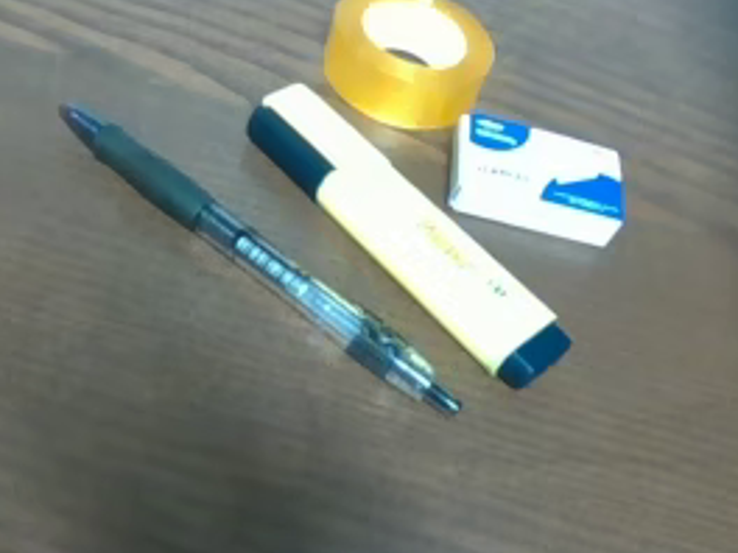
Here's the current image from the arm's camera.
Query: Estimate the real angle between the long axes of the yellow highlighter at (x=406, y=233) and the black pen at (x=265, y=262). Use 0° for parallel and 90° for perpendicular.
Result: 10 degrees
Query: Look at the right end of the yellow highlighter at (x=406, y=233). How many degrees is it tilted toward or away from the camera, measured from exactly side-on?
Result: 17 degrees toward the camera
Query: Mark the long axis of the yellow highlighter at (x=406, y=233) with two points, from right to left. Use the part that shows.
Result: (x=548, y=368) and (x=264, y=99)
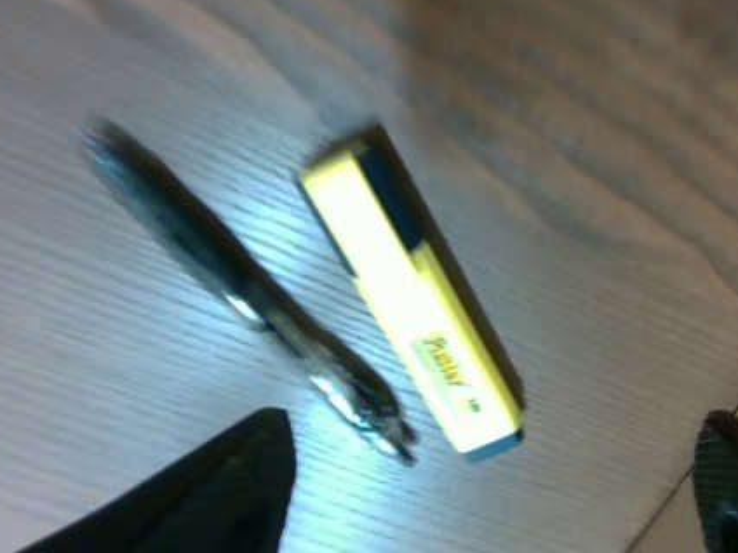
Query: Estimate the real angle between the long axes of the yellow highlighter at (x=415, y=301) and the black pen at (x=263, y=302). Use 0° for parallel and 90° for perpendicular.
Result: 12 degrees
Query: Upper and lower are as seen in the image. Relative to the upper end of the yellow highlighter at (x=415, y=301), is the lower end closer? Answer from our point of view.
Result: No
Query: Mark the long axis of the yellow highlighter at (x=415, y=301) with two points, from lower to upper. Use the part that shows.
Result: (x=499, y=455) and (x=334, y=150)
